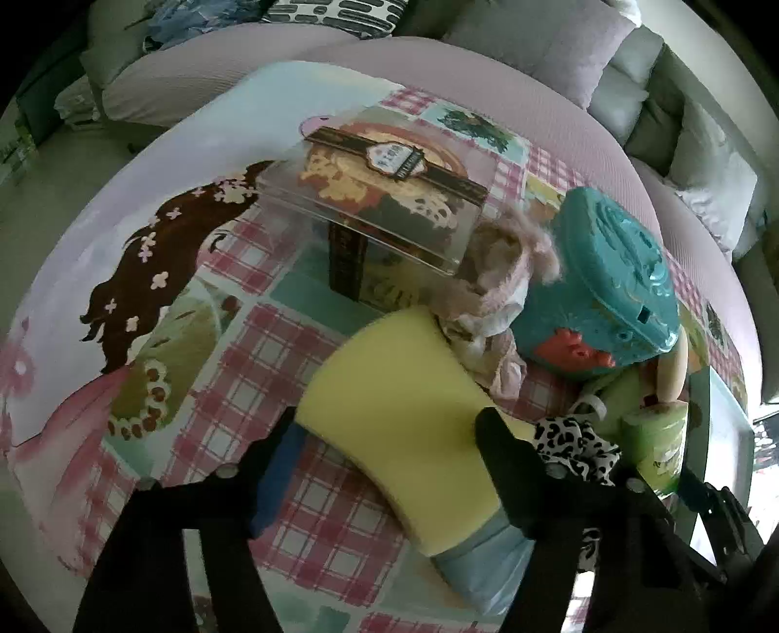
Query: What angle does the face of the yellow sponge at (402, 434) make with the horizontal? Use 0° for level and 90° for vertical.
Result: 2 degrees
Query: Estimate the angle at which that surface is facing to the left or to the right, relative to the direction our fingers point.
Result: to the right by 12 degrees
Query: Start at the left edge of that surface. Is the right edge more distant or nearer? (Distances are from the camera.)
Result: more distant
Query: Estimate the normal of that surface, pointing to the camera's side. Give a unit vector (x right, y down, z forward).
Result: x=0.19, y=-0.37, z=-0.91
